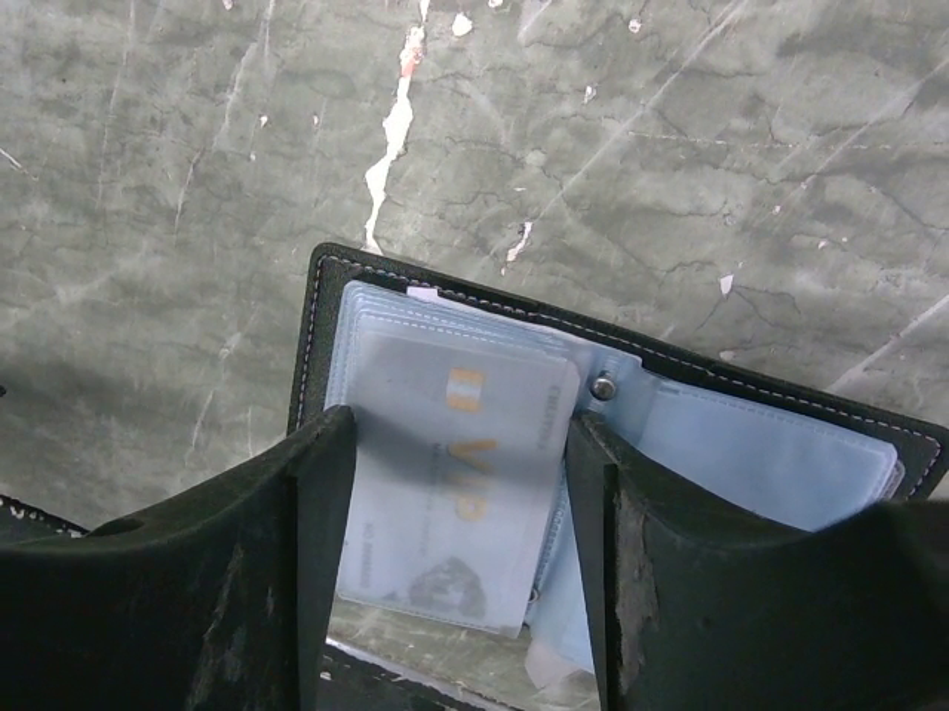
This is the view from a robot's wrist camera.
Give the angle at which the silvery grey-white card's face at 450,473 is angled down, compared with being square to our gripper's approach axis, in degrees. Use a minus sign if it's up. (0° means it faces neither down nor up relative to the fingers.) -28
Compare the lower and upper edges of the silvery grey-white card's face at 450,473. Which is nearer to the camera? upper
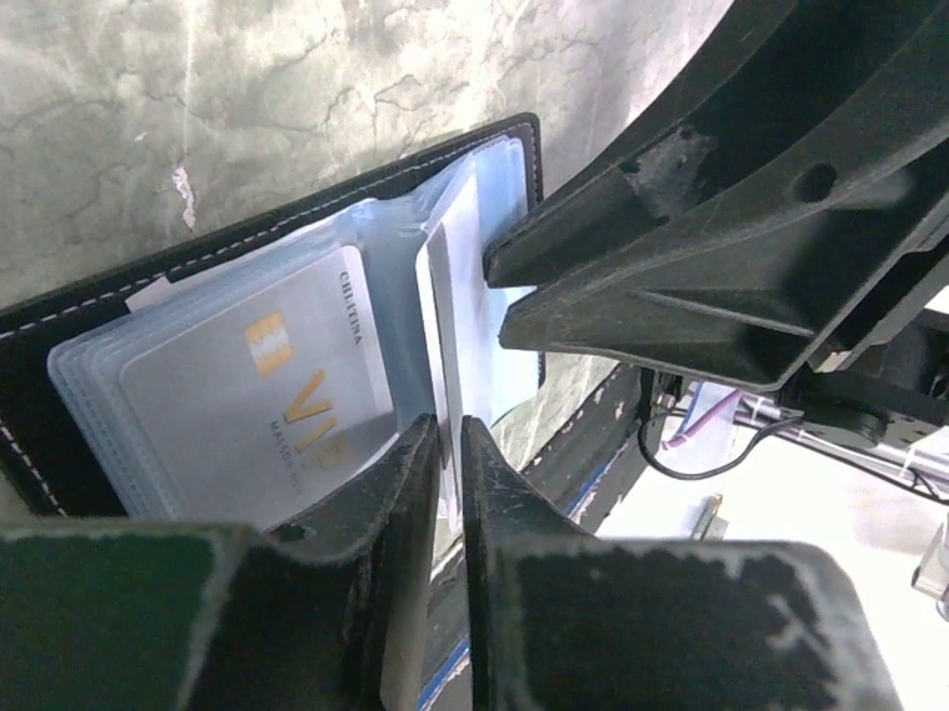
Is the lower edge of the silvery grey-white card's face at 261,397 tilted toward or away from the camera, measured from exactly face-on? away
